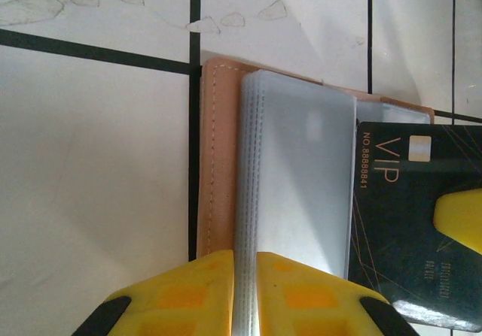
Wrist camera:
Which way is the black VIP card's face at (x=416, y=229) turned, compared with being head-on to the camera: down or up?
down
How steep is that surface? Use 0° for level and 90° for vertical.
43°
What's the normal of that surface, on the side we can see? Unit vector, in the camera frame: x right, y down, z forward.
x=-0.16, y=0.11, z=-0.98
